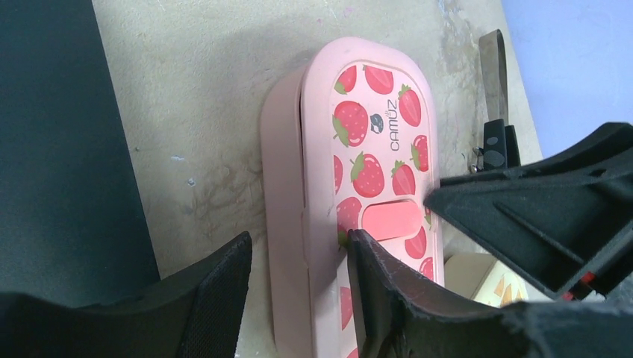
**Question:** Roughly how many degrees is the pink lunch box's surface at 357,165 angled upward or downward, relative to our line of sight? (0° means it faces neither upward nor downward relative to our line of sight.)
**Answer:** upward by 5°

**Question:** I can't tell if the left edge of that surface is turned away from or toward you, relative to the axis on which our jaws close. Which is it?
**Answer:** toward me

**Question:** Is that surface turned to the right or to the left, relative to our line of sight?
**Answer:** to the right

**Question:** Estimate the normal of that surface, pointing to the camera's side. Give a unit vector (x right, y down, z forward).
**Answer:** x=0.60, y=-0.03, z=-0.80

